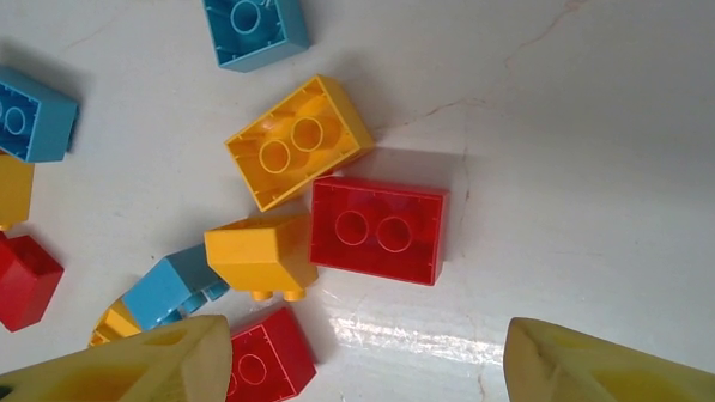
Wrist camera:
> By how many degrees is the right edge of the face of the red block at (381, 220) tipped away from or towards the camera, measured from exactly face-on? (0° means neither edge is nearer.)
16° towards
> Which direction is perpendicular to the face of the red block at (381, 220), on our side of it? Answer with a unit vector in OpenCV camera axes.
x=-0.33, y=0.09, z=-0.94
